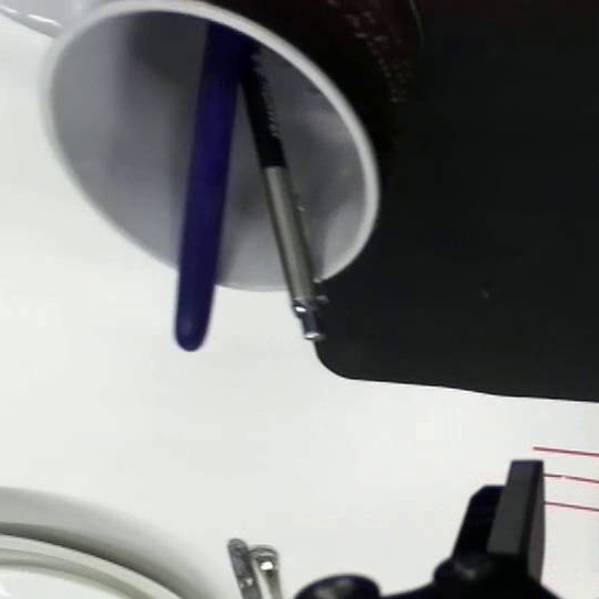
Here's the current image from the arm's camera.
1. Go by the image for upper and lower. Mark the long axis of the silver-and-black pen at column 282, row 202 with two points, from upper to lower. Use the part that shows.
column 245, row 48 and column 315, row 340
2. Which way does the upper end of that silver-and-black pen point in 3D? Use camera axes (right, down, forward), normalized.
(-0.18, -0.88, 0.44)
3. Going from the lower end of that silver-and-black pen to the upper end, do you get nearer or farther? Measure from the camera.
Farther
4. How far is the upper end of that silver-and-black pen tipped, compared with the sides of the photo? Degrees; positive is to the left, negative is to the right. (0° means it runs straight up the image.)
14
